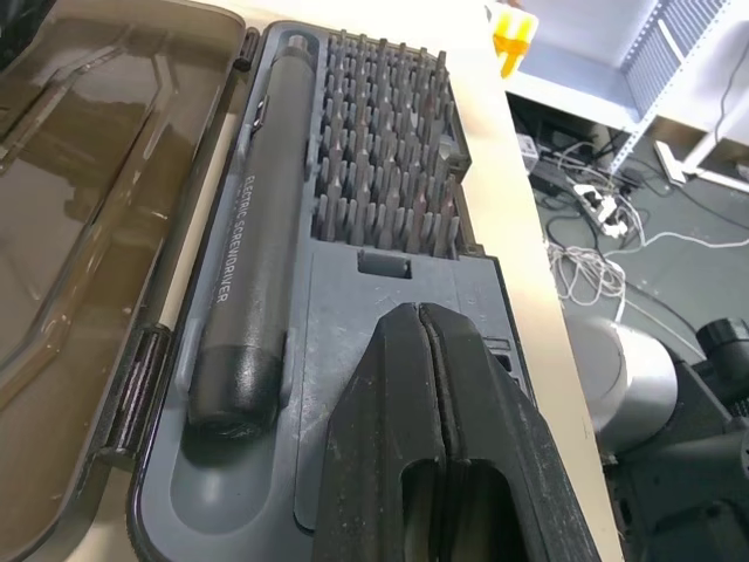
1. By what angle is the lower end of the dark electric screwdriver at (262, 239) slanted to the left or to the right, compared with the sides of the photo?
11° to the left
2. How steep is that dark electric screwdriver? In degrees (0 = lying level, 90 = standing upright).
0°
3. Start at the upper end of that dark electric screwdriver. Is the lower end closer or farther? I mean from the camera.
closer
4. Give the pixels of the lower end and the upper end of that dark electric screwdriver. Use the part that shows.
(223, 435) and (303, 36)
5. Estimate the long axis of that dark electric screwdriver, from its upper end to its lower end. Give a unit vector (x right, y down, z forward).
x=0.01, y=0.77, z=-0.64
